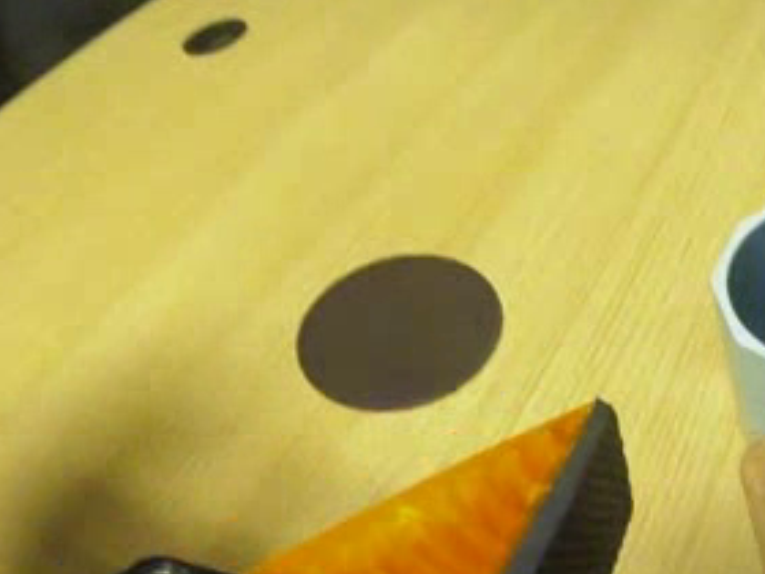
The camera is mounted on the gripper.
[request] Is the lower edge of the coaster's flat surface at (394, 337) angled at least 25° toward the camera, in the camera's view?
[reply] Yes
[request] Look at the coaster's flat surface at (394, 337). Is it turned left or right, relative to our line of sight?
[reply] Left
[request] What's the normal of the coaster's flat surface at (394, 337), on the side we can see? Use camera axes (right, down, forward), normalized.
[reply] [-0.33, -0.64, -0.69]
